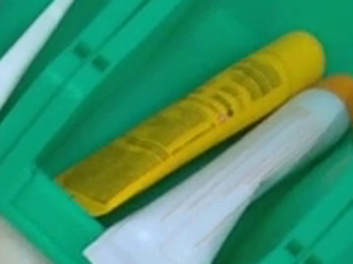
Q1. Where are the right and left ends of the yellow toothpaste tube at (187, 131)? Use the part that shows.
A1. (321, 45) and (72, 204)

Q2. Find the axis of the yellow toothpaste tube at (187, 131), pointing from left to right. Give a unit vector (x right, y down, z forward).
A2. x=0.71, y=-0.43, z=0.56

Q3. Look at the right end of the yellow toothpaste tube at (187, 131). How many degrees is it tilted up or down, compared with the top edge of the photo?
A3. up by 33°

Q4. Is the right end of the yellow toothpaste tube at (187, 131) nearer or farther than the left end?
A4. farther

